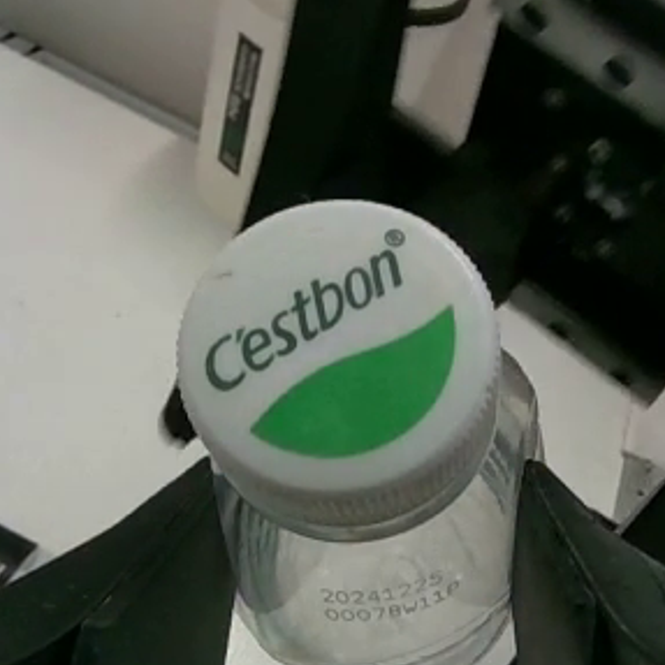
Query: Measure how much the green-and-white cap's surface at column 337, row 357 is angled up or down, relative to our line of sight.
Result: up by 17°
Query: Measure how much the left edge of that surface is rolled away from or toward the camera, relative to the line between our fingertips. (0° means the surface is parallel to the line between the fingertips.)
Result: away by 2°
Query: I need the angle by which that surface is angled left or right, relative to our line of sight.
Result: left by 7°
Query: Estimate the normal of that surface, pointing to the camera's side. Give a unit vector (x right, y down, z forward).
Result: x=-0.12, y=-0.32, z=-0.94
